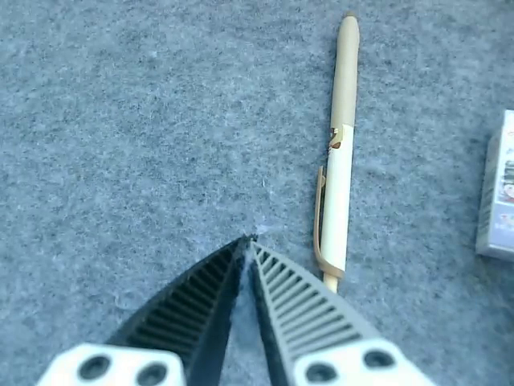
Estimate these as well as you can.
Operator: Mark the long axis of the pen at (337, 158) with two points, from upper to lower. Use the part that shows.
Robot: (350, 14) and (325, 291)
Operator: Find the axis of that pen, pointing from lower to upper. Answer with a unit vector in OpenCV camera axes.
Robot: [0.15, -0.95, 0.29]
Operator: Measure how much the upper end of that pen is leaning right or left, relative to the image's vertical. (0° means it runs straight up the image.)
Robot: 5 degrees right
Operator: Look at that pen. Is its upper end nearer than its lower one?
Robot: No
